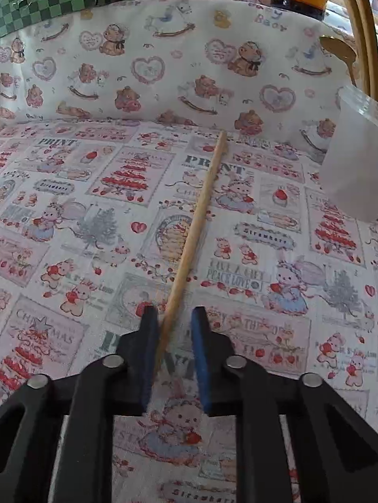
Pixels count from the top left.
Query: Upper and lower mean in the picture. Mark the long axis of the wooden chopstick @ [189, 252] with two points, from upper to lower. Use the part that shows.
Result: [223, 130] and [152, 373]
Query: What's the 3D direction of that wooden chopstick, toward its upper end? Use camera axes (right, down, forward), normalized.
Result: (0.24, -0.81, 0.54)
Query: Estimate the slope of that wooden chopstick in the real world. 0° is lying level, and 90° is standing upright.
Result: 1°
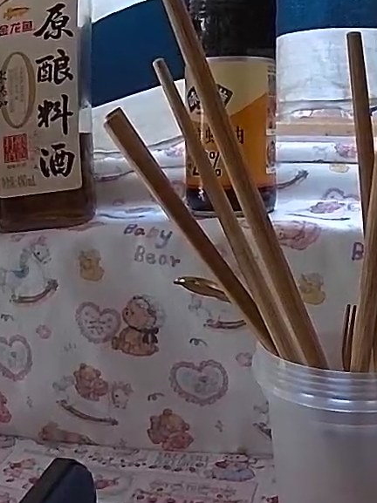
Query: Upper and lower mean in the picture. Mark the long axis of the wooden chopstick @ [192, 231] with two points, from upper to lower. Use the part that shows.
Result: [109, 112] and [279, 349]
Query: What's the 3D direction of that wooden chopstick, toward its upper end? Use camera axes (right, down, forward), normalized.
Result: (-0.58, -0.79, -0.19)
